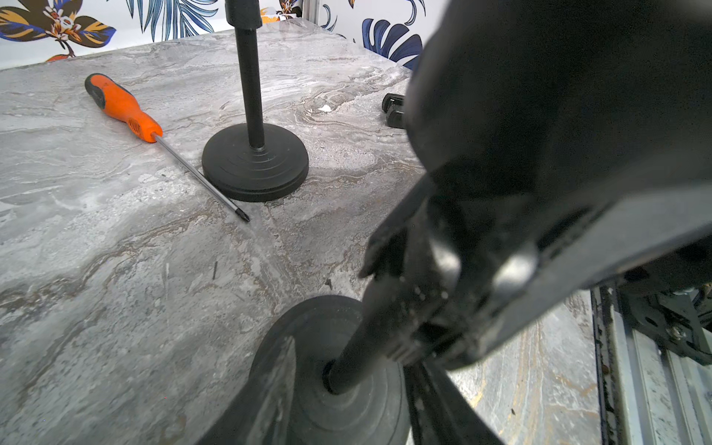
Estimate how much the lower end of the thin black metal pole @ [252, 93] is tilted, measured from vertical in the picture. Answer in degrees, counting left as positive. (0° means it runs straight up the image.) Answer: -6
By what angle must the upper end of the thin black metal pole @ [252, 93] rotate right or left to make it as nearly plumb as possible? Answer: 0°.
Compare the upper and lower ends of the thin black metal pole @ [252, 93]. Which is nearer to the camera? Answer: Upper.
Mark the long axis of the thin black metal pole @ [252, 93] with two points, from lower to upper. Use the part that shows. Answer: [257, 149] and [245, 28]
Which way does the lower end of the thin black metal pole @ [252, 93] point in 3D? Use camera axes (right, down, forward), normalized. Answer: (-0.22, 0.58, 0.78)
